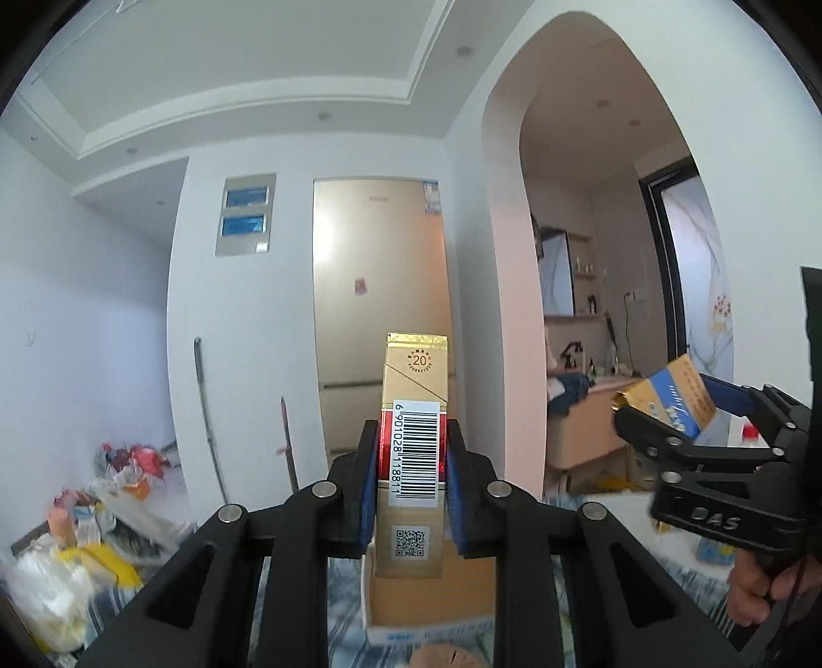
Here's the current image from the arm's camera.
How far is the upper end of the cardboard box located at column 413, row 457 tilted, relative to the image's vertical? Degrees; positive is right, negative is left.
2
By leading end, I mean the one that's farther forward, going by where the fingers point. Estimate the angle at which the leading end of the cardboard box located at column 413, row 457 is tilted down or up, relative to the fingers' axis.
up by 51°
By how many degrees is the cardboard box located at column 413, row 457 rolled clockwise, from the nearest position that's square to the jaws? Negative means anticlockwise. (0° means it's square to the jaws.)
2
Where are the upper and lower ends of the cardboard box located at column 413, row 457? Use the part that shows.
column 417, row 334 and column 409, row 578
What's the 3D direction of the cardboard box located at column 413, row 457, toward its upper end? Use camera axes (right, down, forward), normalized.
[0.03, -0.90, 0.44]
